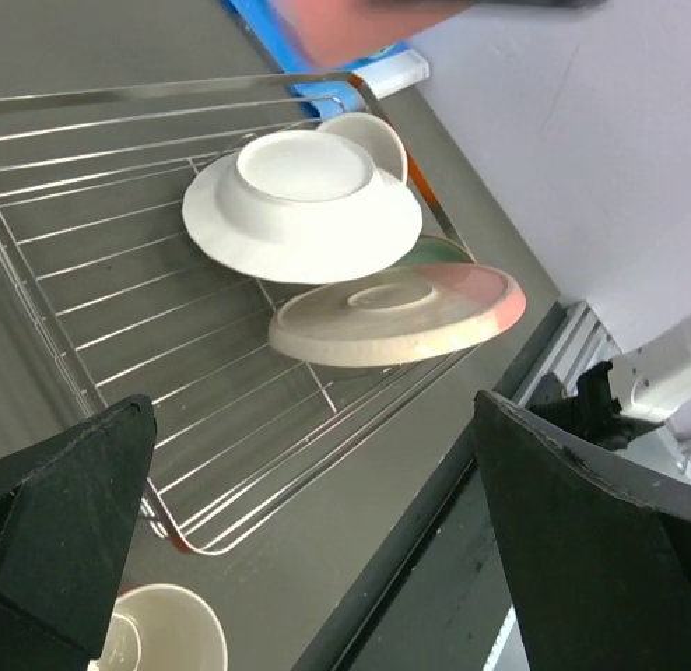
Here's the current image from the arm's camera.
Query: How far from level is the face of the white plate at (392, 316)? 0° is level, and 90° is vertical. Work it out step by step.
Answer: Normal (right, down, forward): x=-0.16, y=-0.92, z=-0.35
Up: x=0.60, y=-0.35, z=-0.72
Result: 61°
